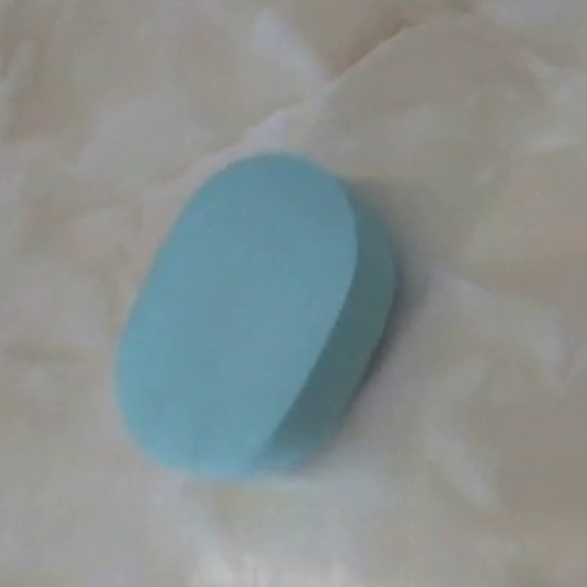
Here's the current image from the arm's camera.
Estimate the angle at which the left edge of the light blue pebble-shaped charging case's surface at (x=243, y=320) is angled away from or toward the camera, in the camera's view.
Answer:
away by 32°
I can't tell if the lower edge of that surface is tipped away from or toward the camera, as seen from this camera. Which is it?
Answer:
toward
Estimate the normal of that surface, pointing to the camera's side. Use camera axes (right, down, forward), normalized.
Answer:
(-0.48, -0.20, -0.85)
